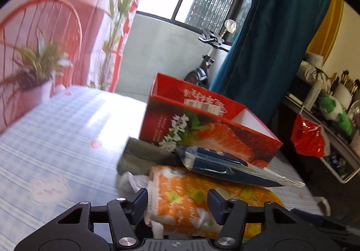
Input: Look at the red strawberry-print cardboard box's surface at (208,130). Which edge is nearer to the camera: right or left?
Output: The left edge.
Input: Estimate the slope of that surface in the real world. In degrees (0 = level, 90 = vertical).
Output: 88 degrees.
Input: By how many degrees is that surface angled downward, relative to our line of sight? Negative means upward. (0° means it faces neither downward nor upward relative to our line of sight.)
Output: 29
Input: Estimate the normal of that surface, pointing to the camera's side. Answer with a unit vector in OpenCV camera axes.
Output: [0.08, 0.44, -0.90]
